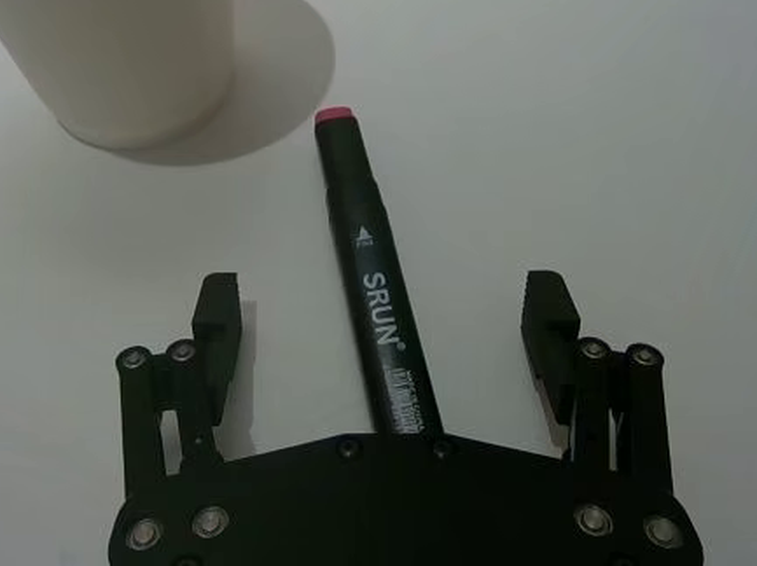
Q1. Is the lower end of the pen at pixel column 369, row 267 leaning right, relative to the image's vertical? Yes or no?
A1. Yes.

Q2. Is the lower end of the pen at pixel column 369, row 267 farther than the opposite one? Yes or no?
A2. No.

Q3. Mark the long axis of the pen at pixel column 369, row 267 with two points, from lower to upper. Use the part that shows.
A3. column 408, row 440 and column 332, row 107

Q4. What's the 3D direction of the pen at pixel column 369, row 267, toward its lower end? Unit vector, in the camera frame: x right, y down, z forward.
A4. x=0.21, y=0.89, z=-0.41

